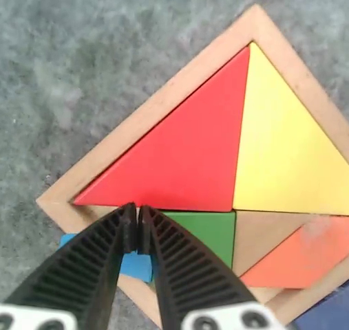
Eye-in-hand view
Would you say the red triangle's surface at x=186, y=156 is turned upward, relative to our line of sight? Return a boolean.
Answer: False
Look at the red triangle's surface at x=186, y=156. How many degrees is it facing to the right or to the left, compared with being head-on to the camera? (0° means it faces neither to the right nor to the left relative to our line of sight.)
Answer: To the right by 6°
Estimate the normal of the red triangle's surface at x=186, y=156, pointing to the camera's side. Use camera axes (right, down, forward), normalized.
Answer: x=0.07, y=0.17, z=-0.98
